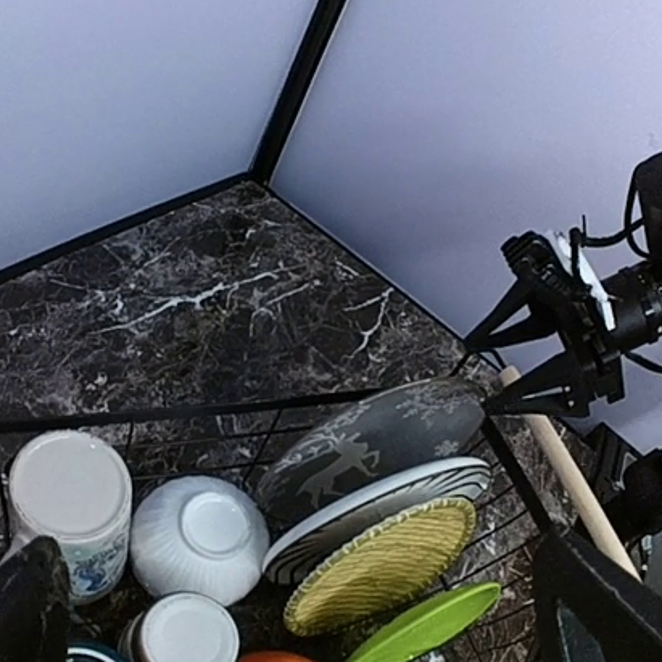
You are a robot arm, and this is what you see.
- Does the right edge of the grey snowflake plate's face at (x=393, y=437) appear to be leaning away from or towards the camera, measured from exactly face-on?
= away
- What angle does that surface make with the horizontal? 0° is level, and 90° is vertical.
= 69°
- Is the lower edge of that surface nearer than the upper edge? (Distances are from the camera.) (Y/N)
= N
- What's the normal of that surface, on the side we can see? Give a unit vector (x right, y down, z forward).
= (0.22, 0.46, -0.86)
